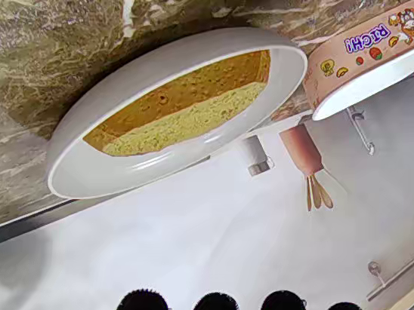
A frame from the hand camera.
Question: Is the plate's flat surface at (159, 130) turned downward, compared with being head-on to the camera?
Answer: yep

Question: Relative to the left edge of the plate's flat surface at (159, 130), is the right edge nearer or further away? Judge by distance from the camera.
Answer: further away

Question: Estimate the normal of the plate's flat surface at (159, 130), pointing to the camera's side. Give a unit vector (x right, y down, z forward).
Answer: [0.44, 0.88, -0.17]

